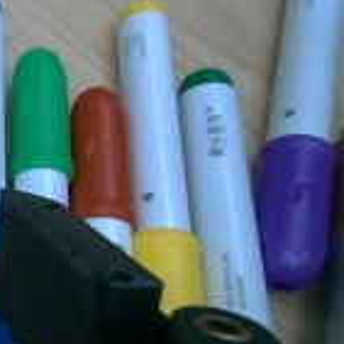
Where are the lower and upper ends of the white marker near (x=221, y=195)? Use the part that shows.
(x=240, y=325) and (x=202, y=69)
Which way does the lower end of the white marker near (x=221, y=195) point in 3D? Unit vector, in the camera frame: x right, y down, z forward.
[0.08, 0.85, -0.53]
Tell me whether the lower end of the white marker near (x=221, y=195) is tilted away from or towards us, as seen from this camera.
Towards.
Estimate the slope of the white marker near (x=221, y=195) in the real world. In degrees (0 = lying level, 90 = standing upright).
1 degree.
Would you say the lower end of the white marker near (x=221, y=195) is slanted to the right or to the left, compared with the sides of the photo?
Right.
